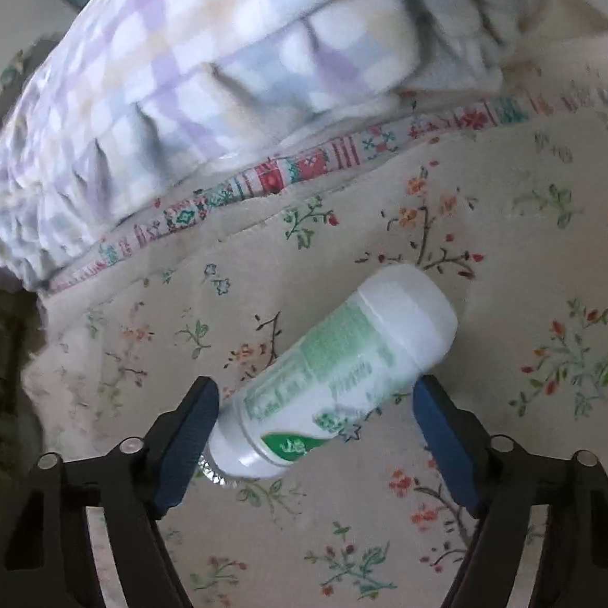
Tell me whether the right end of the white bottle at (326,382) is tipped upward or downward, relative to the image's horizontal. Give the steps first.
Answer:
Ends: right (437,287); left (210,469)
Result: up
